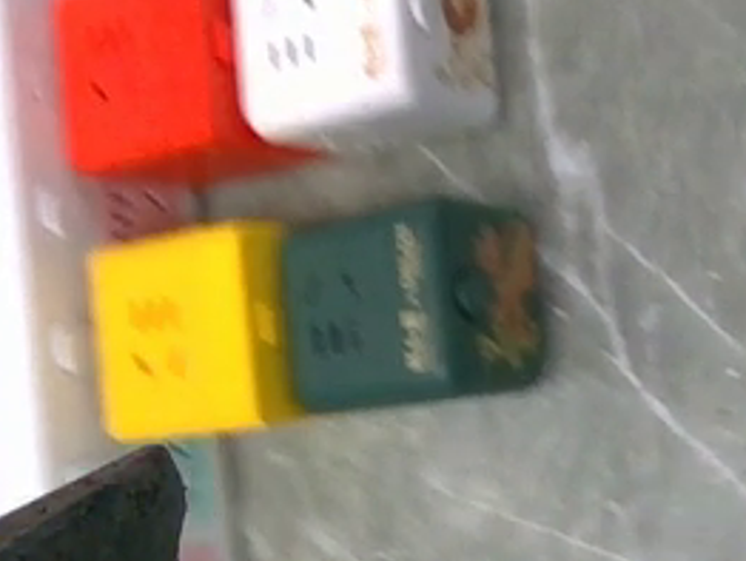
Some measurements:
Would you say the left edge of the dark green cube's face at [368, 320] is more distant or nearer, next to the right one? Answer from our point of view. More distant
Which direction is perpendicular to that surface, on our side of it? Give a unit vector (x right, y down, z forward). (-0.59, -0.04, -0.81)
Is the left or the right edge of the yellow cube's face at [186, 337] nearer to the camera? Right
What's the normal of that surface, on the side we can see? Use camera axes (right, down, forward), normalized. (-0.57, -0.02, -0.82)
